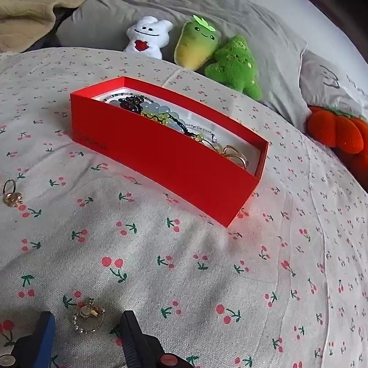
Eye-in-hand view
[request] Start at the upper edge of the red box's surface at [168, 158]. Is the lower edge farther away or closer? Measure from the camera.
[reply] farther away
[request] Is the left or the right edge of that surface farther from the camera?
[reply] left
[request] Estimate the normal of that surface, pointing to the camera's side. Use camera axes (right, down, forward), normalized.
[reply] [-0.38, 0.44, -0.81]
